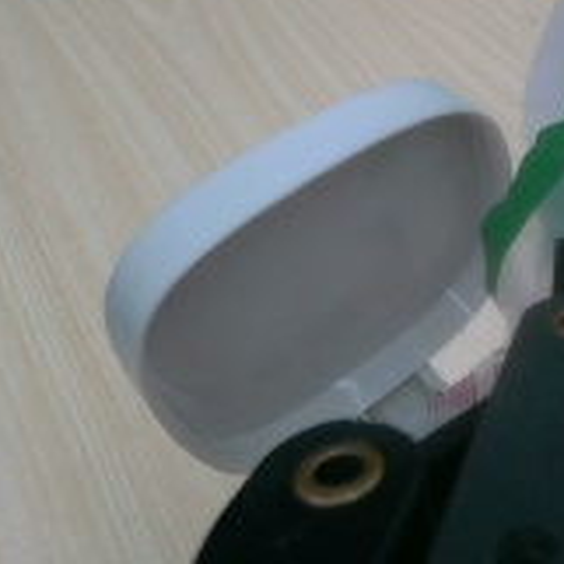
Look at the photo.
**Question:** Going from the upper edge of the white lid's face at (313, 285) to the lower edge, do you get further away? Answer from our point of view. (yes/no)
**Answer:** Yes

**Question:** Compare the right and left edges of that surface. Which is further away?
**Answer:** Right

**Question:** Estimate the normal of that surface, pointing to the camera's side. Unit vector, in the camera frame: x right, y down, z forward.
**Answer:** (0.56, 0.65, -0.51)

